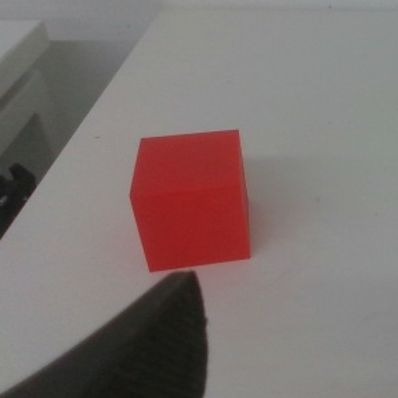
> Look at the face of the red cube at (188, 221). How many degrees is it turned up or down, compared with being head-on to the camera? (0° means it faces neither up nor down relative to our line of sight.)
41 degrees down.
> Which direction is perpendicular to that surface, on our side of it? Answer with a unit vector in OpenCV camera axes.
[0.00, 0.63, -0.78]
